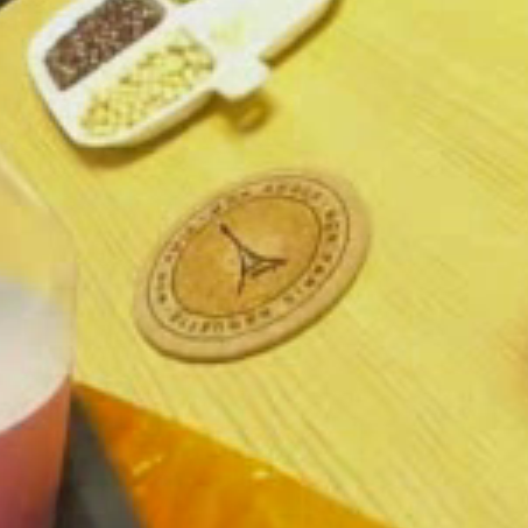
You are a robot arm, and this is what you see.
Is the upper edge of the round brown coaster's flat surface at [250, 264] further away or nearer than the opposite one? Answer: Further away.
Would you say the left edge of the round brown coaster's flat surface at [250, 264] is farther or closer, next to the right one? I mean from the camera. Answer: Farther.
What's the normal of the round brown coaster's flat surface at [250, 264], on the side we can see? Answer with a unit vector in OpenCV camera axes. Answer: (-0.33, -0.60, -0.73)
